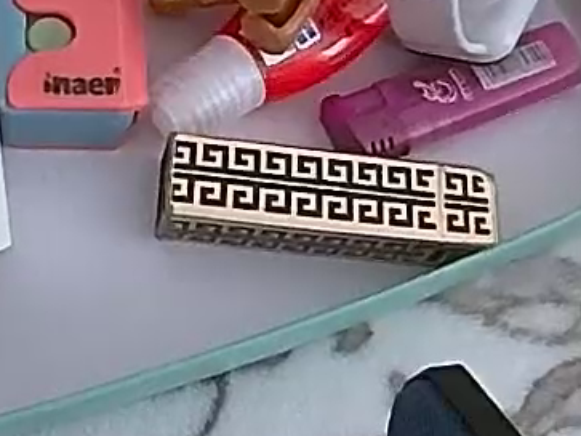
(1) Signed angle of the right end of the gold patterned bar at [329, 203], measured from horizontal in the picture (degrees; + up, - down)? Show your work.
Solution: Ends: right [498, 226]; left [159, 179]
Result: -8
